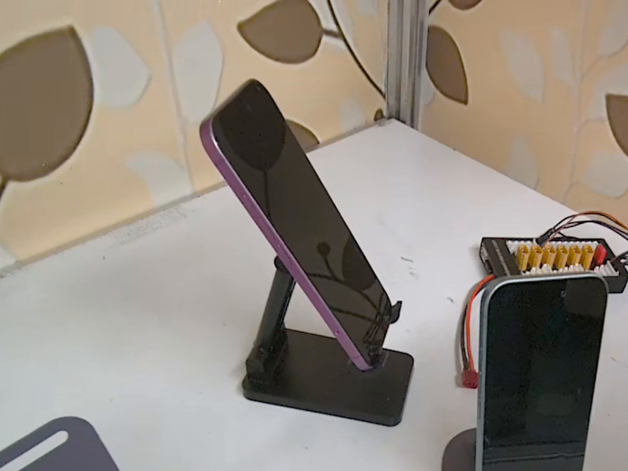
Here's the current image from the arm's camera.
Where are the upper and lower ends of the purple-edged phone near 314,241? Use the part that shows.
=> 221,98 and 389,355
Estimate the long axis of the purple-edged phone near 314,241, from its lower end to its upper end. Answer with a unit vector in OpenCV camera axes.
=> (-0.54, -0.80, -0.27)
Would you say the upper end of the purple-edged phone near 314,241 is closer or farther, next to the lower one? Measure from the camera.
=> closer
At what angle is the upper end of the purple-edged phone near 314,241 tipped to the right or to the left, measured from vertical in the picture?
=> 33 degrees left
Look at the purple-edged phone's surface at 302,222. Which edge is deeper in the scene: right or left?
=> right
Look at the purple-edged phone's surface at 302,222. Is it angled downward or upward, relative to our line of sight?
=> up
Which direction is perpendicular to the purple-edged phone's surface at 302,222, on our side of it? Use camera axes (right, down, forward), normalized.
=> (0.78, -0.36, -0.51)
